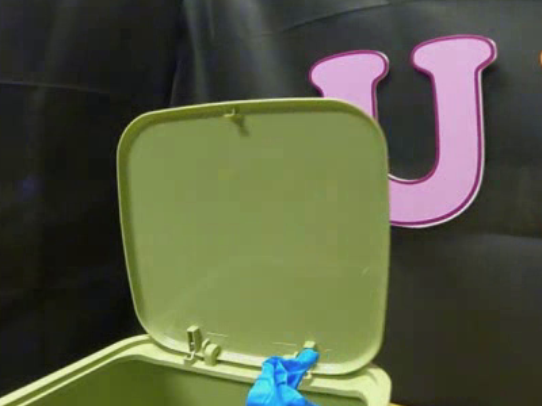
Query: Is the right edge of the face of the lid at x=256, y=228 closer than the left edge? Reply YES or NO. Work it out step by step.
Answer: Normal (right, down, forward): [-0.32, 0.13, -0.94]
Result: YES
